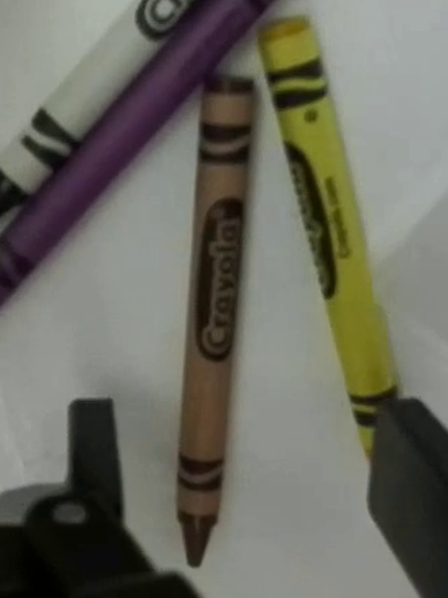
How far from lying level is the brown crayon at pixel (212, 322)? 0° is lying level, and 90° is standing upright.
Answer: 0 deg
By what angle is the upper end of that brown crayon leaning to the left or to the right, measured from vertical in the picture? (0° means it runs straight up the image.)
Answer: to the right by 4 deg
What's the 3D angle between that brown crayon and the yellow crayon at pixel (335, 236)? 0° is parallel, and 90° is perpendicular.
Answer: 19 deg
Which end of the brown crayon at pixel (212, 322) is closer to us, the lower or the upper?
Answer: the upper end
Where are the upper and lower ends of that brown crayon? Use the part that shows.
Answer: (229, 76) and (195, 567)
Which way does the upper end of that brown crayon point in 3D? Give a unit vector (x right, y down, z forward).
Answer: (0.07, -0.96, -0.29)
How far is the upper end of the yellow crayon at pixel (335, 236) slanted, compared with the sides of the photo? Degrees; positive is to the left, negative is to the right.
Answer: 14
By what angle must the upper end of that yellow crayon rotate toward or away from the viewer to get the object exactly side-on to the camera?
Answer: turn it away from the viewer by 18 deg
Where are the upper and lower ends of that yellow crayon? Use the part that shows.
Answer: (281, 18) and (389, 452)
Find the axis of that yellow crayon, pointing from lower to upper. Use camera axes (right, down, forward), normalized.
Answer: (-0.26, -0.91, -0.33)
